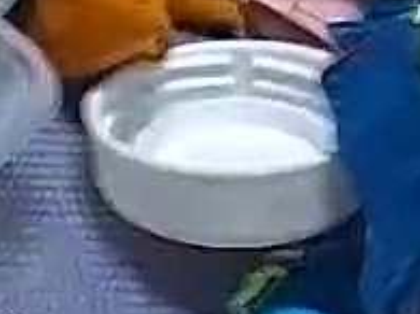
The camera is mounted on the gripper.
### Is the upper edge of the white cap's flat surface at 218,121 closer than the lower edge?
Nope

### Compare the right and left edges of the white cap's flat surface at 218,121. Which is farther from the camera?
The left edge

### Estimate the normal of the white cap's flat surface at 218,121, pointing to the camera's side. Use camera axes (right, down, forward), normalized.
[-0.23, -0.66, -0.71]

